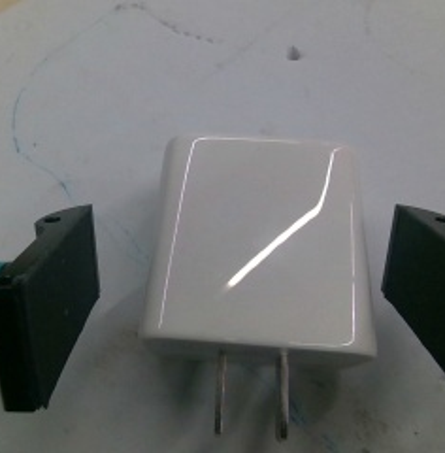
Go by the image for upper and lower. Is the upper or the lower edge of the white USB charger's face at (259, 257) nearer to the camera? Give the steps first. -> Normal (right, down, forward): x=0.04, y=-0.42, z=-0.91
Result: The lower edge.
